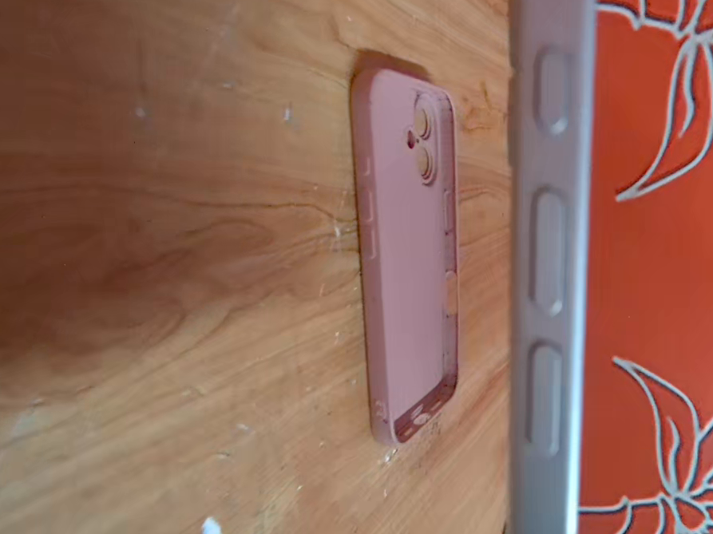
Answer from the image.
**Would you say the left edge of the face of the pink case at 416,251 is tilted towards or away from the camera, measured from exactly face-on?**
towards

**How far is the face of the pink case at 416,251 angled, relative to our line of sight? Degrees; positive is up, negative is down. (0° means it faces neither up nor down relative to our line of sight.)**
-4

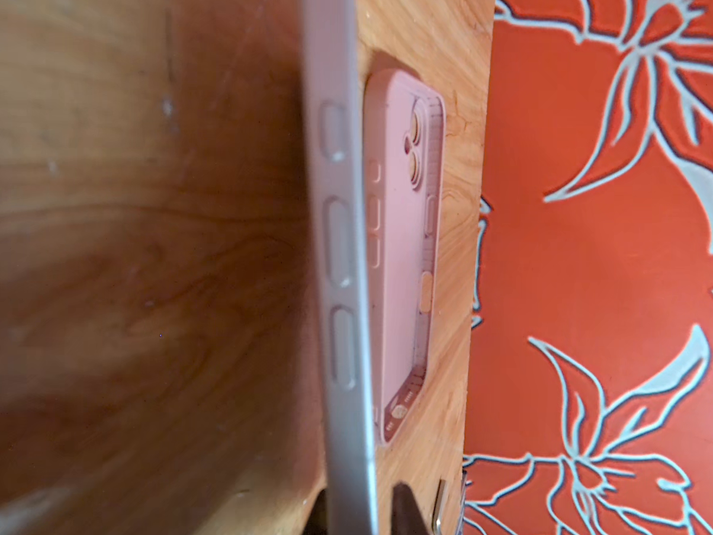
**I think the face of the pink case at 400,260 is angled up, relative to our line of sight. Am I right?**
no

